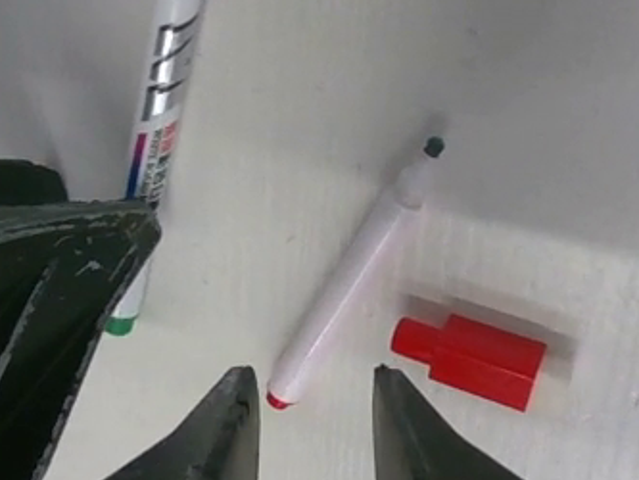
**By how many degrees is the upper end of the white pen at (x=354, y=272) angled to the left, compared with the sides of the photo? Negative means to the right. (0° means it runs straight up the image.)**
-33

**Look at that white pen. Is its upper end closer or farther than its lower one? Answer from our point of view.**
Closer.

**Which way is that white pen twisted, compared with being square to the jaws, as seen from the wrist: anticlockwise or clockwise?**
Clockwise.

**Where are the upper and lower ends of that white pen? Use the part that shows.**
(x=439, y=138) and (x=269, y=404)

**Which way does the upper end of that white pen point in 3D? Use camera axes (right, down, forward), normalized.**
x=0.43, y=-0.73, z=-0.53

